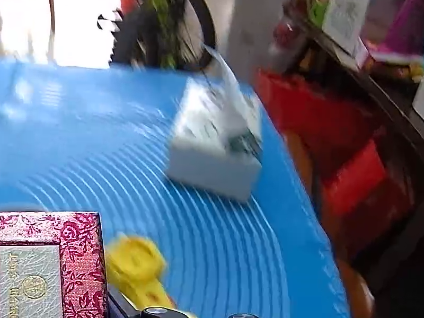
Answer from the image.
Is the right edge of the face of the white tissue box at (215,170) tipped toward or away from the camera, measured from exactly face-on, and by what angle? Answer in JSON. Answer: {"direction": "toward", "degrees": 7}
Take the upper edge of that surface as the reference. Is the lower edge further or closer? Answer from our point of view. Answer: further
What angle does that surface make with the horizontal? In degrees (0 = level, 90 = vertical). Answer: 86°
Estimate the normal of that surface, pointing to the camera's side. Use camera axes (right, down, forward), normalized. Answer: x=-0.10, y=0.49, z=-0.87
